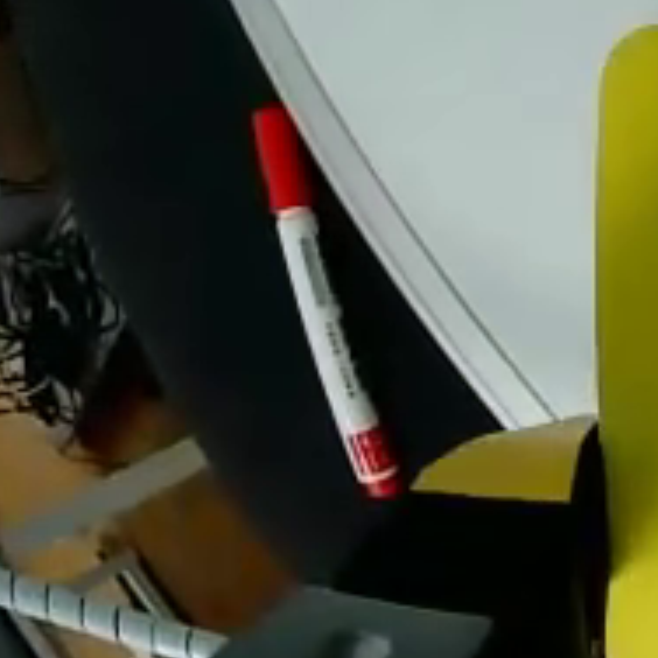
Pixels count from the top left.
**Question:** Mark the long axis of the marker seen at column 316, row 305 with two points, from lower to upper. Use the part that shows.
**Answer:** column 385, row 497 and column 271, row 106

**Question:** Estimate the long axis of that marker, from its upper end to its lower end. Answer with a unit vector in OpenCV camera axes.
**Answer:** x=0.28, y=0.96, z=0.09

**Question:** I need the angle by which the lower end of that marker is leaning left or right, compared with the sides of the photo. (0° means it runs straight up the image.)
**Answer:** 16 deg right.

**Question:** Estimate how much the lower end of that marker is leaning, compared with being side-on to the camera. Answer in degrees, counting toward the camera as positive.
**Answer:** -4

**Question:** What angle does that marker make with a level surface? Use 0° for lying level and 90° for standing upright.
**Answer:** 1 deg.

